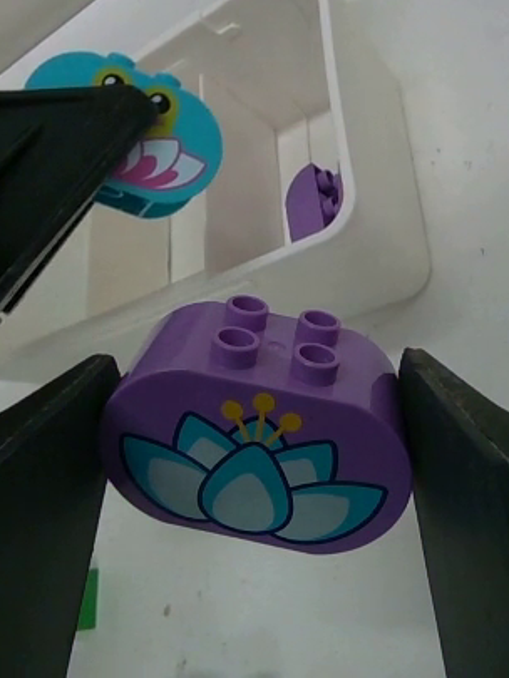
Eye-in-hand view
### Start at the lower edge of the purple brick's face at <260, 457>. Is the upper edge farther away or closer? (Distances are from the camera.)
Closer

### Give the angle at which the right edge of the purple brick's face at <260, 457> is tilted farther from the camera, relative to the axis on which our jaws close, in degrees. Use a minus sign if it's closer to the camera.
-5

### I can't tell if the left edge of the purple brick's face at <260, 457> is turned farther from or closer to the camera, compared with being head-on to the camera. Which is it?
Farther

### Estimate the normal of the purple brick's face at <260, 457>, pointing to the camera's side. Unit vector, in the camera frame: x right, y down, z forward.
[-0.13, 0.56, -0.82]

